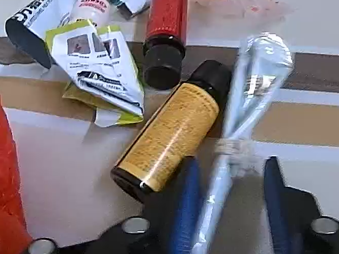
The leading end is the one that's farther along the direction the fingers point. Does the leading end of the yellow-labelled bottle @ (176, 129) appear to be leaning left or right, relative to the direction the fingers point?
Right.

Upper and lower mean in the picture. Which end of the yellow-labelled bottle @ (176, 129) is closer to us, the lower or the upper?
Lower.

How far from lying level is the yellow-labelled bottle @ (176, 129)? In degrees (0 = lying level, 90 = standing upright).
3 deg.

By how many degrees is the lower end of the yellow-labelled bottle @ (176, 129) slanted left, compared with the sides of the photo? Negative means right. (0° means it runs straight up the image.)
39

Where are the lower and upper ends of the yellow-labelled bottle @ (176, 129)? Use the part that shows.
(126, 192) and (227, 67)

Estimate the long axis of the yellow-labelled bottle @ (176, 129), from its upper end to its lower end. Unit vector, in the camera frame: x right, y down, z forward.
x=-0.58, y=0.70, z=-0.42

